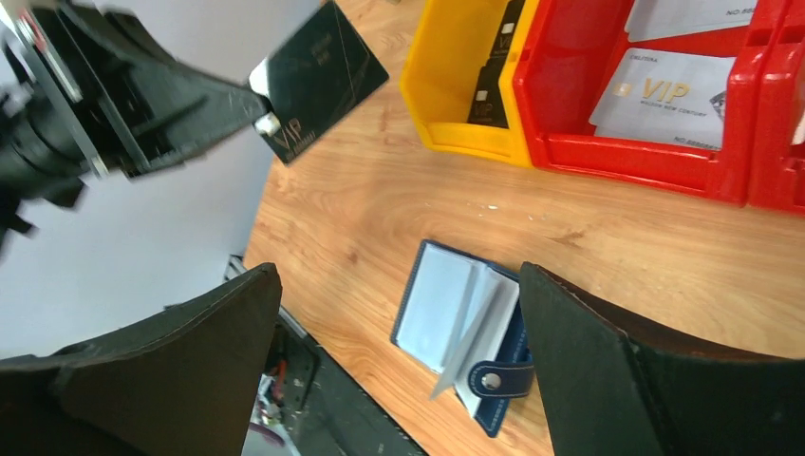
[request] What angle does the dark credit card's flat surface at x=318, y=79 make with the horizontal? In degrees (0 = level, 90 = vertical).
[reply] 55°
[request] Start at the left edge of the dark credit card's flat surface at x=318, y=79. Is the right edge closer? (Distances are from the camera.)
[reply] Yep
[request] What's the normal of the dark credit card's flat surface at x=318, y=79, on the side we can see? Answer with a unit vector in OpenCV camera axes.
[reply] x=-0.11, y=0.41, z=-0.91
